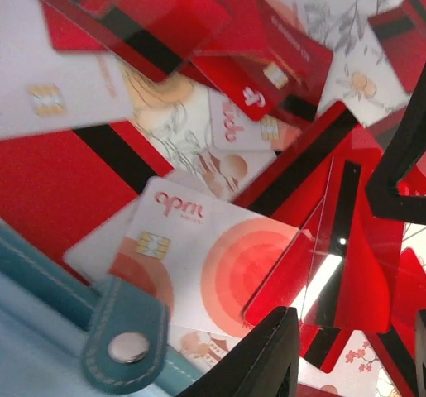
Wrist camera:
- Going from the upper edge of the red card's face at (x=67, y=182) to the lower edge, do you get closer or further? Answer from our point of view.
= Closer
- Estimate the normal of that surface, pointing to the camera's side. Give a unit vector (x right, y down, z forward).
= [0.14, -0.13, -0.98]
